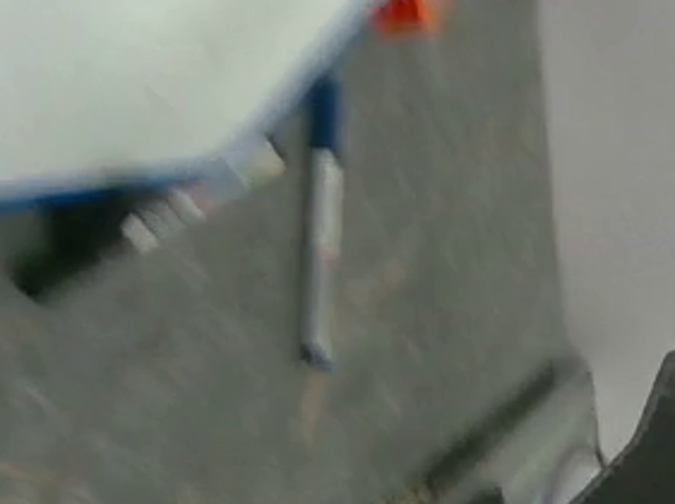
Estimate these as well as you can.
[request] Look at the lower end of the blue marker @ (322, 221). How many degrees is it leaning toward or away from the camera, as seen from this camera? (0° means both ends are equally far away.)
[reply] Toward by 3°.
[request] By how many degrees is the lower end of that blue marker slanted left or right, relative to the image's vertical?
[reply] Left by 3°.
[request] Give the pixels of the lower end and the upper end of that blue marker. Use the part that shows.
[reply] (316, 368) and (329, 75)
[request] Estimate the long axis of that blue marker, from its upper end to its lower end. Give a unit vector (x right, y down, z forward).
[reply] x=-0.04, y=1.00, z=-0.03
